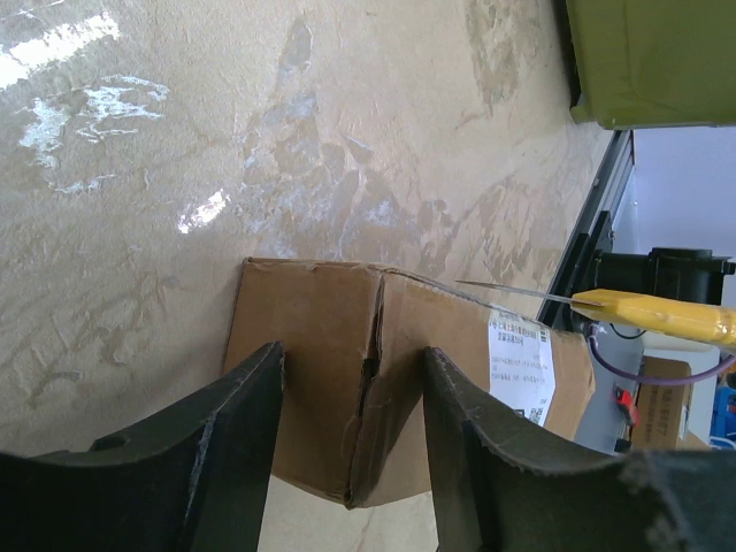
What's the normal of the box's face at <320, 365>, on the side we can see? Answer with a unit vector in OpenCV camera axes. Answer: (-0.60, -0.18, -0.78)
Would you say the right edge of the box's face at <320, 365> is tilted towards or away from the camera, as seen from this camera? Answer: towards
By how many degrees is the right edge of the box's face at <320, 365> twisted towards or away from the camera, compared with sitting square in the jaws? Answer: towards by 37°
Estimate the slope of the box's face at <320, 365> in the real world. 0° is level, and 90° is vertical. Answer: 89°
